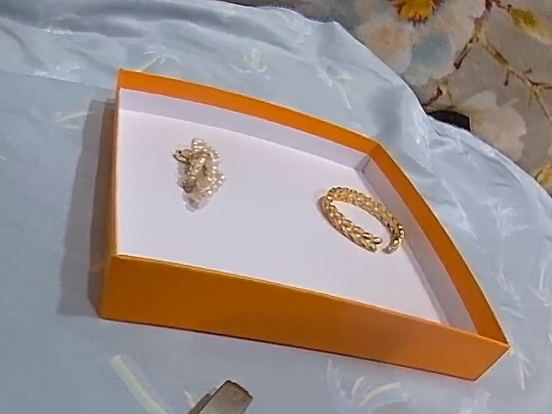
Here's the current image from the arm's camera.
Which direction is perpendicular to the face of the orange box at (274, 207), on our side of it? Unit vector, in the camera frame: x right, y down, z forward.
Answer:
(0.40, -0.78, -0.48)
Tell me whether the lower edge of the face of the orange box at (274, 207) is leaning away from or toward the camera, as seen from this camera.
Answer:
Toward
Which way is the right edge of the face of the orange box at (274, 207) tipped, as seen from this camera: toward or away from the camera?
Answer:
Away
